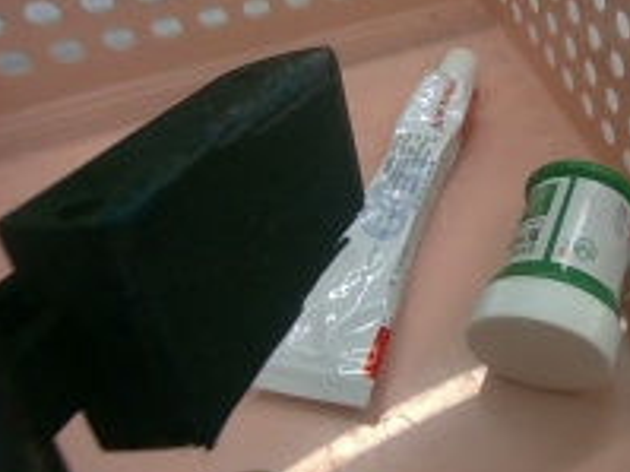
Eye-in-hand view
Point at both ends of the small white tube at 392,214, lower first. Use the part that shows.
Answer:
311,402 and 463,49
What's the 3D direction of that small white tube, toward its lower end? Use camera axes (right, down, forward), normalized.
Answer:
[-0.37, 0.85, -0.37]
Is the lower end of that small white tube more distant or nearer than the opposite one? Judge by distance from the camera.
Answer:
nearer
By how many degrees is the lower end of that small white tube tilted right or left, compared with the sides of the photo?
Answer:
left by 23°
